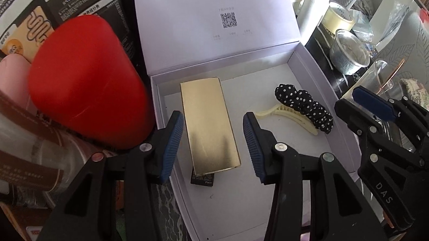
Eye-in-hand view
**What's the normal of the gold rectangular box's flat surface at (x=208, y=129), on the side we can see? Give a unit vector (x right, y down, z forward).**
[0.06, -0.27, -0.96]

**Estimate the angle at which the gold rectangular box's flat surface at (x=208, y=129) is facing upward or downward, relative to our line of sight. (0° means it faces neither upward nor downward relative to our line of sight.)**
13 deg up.

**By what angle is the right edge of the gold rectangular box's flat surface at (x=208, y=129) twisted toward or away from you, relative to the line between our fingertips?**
2 deg away.

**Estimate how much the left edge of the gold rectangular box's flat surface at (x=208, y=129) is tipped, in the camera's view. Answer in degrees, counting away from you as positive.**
-2

